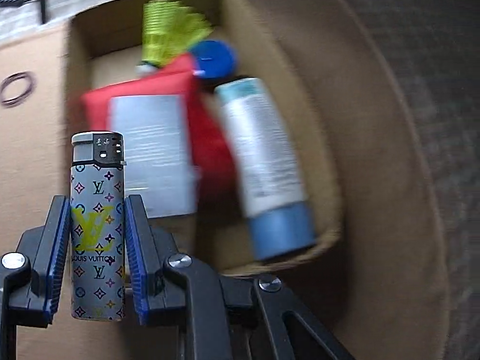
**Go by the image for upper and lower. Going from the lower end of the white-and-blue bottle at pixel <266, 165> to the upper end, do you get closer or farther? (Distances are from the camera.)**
Farther

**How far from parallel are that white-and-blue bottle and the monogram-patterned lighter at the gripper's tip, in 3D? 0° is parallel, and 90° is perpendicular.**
16 deg

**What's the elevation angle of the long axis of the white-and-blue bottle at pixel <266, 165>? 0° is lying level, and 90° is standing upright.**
0 deg

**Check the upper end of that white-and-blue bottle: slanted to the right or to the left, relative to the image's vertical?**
Left

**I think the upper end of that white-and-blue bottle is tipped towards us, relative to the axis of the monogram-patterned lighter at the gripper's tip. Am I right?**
No

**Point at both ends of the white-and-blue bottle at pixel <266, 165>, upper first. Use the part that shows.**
<239, 78> and <283, 255>

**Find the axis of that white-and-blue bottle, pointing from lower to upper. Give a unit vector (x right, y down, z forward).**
x=-0.21, y=-0.92, z=0.34

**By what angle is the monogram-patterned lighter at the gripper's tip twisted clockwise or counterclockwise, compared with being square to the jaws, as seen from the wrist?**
CCW by 1 deg

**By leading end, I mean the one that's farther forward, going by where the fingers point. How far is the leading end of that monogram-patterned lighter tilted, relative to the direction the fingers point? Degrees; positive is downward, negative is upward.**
-58

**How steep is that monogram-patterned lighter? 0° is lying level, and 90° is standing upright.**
15 deg

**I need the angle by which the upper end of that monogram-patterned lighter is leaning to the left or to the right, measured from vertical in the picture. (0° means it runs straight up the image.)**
Left by 1 deg

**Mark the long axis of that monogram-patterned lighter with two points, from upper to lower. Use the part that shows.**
<97, 131> and <98, 321>

